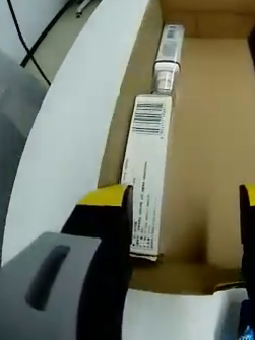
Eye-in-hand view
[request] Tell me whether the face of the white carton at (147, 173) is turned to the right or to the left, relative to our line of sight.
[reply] To the left
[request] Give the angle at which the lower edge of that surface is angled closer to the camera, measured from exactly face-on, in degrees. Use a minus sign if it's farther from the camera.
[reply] 16
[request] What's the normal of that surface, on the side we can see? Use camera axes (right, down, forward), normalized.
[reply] x=-0.23, y=-0.28, z=-0.93
